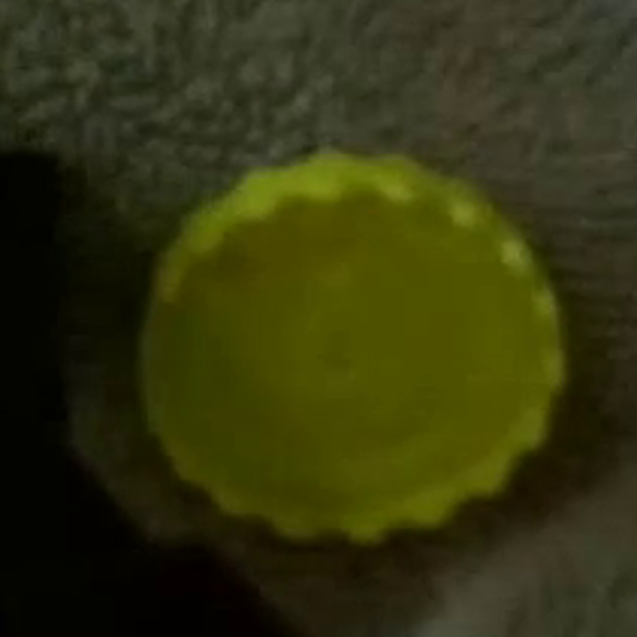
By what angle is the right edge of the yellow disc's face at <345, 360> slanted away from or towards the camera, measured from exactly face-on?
6° away
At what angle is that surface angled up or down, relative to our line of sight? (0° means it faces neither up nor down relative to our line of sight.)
13° down
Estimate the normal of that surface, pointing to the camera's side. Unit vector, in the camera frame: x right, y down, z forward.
x=0.08, y=0.21, z=-0.97
